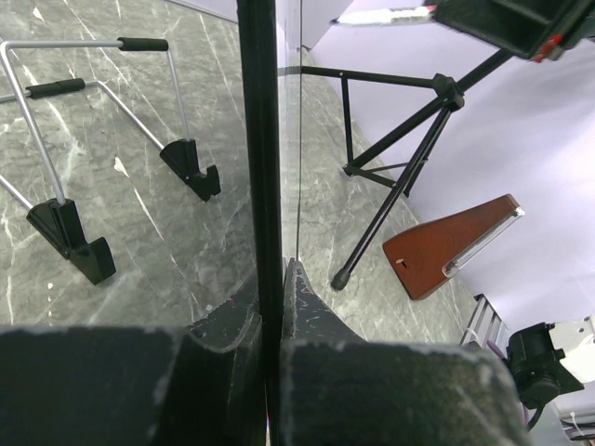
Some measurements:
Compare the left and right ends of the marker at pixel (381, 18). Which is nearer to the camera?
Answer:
The left end.
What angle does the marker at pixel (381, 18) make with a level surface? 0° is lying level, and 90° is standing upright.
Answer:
37 deg.
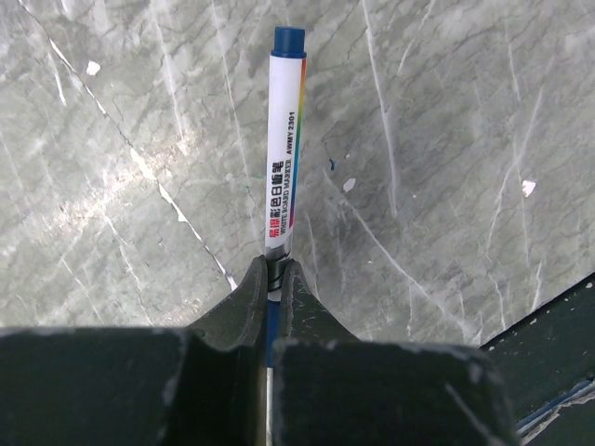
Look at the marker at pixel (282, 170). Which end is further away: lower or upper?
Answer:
The lower end.
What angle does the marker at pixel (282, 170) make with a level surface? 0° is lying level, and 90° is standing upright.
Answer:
20 deg.
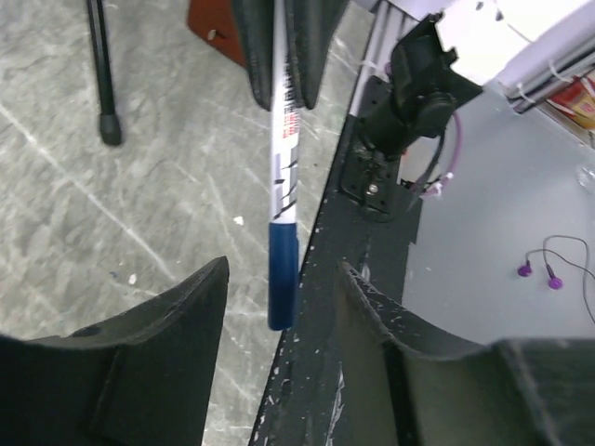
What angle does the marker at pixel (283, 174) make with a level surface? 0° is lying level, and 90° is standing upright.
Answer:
29 deg.
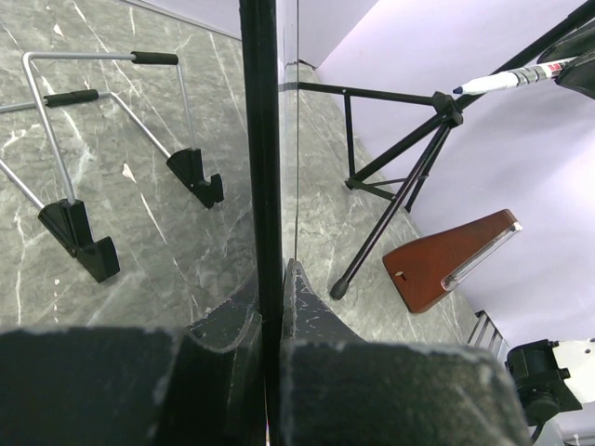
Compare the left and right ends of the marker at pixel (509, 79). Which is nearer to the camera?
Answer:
The left end.
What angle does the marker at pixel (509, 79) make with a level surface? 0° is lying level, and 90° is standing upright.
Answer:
38 deg.
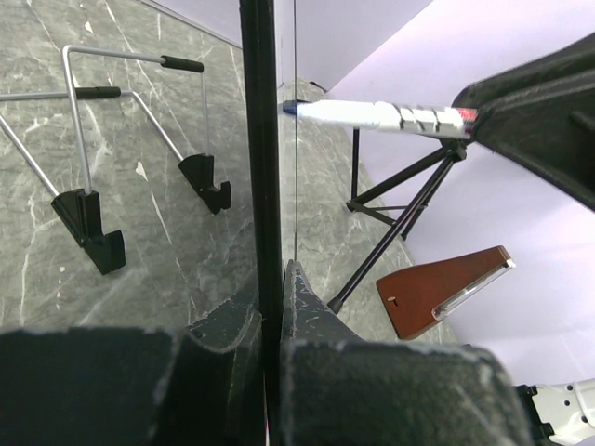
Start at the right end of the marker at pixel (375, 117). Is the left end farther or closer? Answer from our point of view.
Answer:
Closer.
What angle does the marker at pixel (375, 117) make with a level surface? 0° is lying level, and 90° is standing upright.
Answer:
36 deg.
